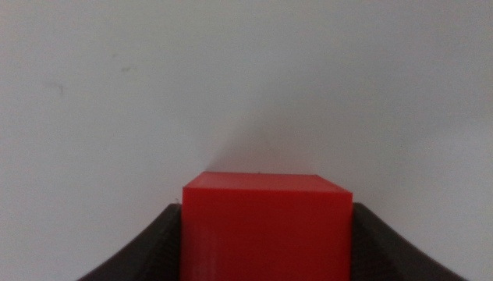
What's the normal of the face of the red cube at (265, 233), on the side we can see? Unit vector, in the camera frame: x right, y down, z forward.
x=0.05, y=-0.10, z=-0.99
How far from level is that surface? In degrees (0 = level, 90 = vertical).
5°
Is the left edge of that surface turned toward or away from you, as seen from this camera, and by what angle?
6° toward
